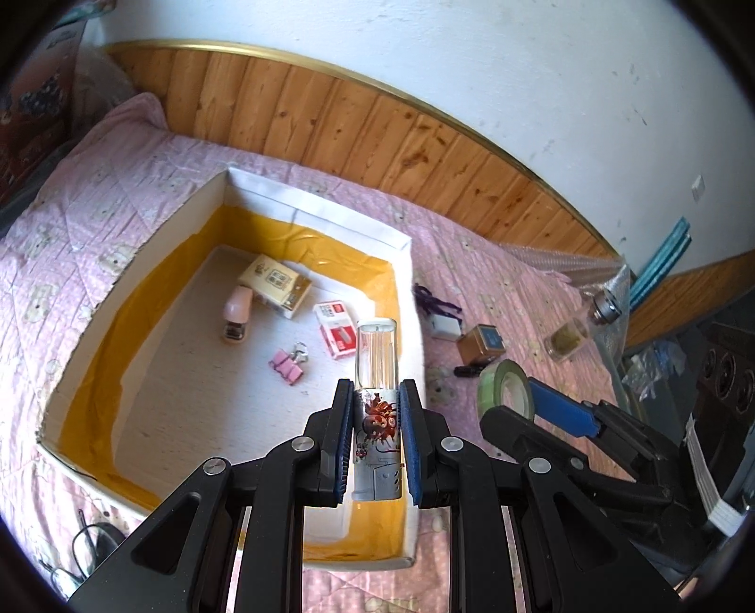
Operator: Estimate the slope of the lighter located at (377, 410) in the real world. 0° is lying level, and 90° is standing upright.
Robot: 7 deg.
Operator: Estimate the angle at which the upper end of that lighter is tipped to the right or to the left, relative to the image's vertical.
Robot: 1 deg left.
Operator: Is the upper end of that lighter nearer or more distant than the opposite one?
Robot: More distant.
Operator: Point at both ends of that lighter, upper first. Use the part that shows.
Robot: (376, 318) and (378, 501)
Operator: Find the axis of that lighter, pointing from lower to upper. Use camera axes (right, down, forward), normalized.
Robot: (-0.01, -0.84, 0.54)
